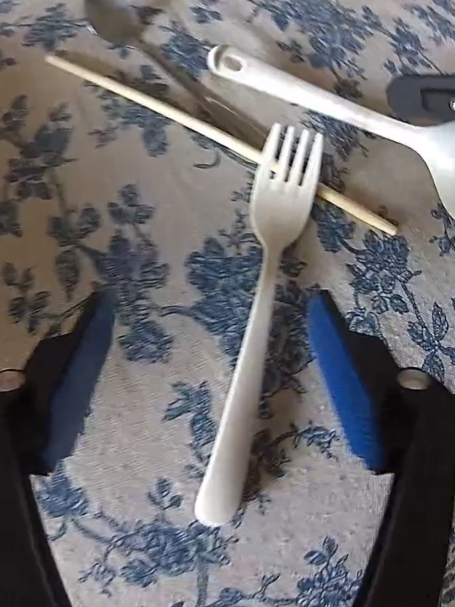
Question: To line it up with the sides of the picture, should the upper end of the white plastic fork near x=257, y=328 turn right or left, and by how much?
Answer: Turn it 11 deg left

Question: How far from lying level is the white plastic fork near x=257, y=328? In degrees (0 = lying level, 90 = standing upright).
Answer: 1 deg

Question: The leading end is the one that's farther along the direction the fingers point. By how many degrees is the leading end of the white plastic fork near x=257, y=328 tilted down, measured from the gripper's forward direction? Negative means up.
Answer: -43

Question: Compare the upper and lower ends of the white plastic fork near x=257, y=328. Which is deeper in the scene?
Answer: Upper

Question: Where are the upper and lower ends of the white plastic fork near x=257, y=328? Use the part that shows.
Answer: x=292, y=125 and x=211, y=526

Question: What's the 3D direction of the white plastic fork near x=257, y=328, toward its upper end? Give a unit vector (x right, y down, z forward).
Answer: x=0.21, y=-0.93, z=0.30

